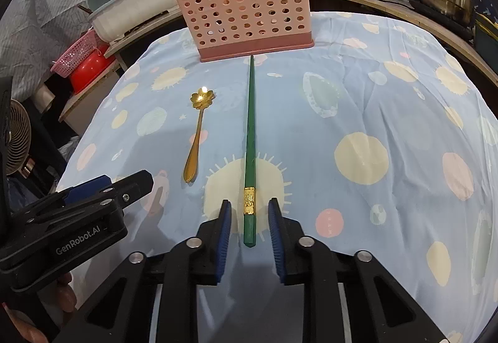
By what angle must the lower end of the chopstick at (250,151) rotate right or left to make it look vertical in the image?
turn it right by 1°
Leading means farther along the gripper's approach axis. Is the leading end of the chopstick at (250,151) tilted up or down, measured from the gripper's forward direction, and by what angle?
up by 40°
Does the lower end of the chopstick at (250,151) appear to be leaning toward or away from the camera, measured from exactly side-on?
toward
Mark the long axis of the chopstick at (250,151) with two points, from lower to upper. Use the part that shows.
(249,247) and (252,55)
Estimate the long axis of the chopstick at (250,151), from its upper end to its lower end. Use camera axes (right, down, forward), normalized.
(-0.02, 0.85, -0.52)
